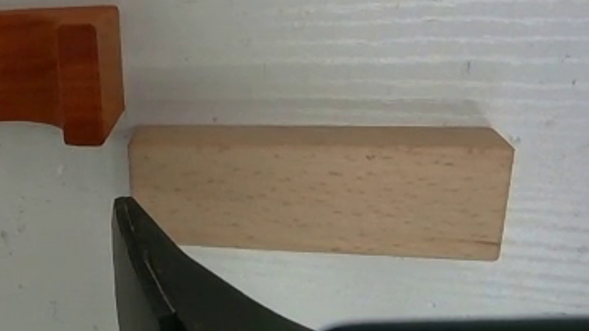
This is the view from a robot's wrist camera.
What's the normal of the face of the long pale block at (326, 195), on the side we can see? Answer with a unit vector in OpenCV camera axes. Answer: (0.09, 0.35, -0.93)
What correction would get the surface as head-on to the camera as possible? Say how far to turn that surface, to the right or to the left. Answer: Turn it to the left by 8 deg.
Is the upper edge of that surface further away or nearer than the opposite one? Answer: Nearer.
